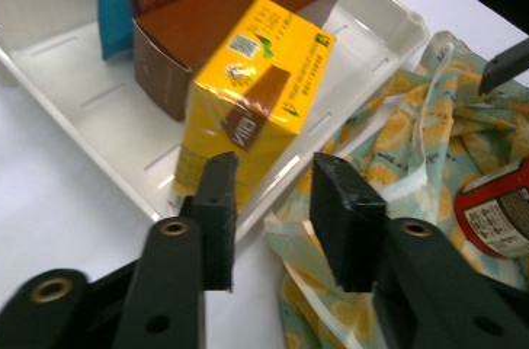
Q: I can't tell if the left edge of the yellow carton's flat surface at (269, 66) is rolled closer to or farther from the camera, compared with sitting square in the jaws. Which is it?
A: closer
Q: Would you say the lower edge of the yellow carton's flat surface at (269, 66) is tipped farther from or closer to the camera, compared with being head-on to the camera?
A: closer
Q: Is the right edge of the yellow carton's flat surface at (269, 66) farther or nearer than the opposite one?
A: farther
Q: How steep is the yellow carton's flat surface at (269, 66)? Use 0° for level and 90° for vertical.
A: 1°
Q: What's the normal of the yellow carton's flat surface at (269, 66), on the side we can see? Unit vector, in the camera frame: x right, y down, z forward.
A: x=0.31, y=-0.44, z=-0.84
